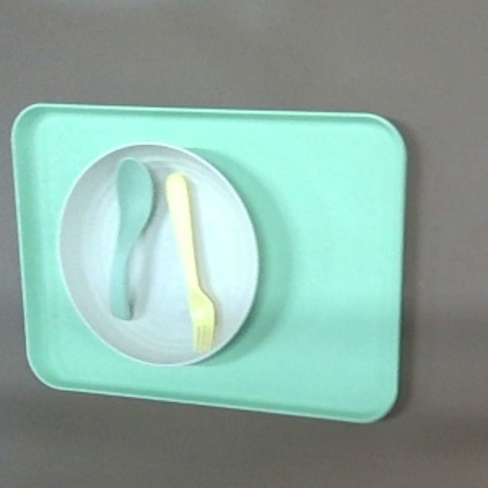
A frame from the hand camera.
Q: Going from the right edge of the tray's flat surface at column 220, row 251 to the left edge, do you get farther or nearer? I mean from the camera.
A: Farther.
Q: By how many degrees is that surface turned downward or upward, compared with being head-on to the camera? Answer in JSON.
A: {"direction": "none", "degrees": 0}
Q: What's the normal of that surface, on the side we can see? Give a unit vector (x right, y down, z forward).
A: x=-0.54, y=-0.01, z=-0.84
